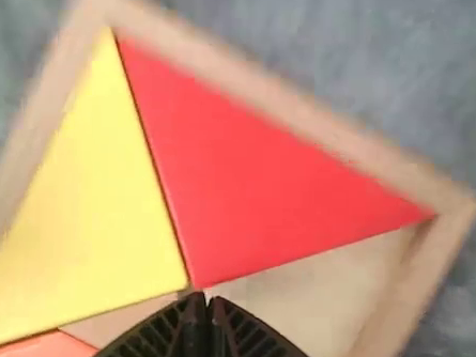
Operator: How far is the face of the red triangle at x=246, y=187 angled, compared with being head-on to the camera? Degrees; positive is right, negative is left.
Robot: 5
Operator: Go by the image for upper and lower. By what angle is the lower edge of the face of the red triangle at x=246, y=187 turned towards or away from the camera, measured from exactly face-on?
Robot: 2° towards.
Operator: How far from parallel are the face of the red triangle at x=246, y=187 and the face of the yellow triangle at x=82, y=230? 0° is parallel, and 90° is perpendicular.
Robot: 5°.
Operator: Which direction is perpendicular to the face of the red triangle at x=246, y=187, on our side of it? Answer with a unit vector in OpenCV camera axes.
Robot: (0.07, -0.05, -1.00)
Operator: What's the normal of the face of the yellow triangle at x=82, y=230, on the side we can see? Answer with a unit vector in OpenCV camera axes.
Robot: (-0.01, -0.03, -1.00)
